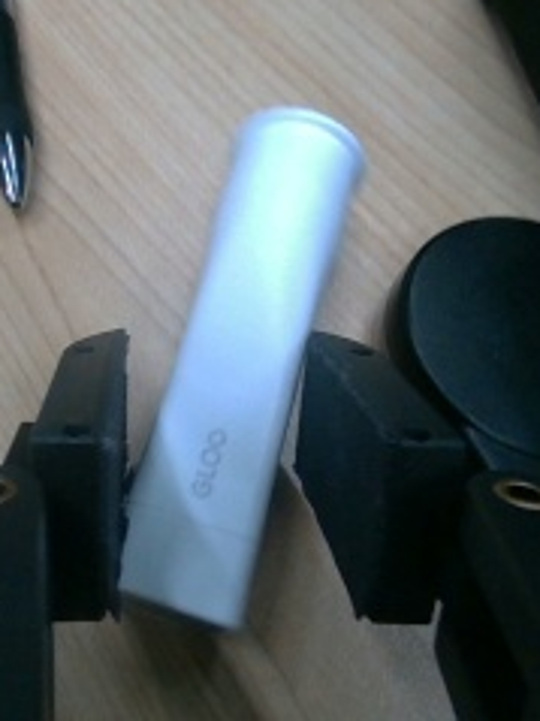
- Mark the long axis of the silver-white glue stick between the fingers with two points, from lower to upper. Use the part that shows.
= column 177, row 615 and column 319, row 111
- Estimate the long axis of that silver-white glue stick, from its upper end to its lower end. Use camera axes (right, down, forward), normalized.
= [-0.24, 0.91, -0.34]
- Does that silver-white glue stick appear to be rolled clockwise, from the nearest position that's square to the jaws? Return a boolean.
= true
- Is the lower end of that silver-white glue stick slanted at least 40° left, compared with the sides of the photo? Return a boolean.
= false
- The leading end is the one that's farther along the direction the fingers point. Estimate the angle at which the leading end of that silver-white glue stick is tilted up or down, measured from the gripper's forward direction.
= up by 54°
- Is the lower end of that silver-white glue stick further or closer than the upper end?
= closer
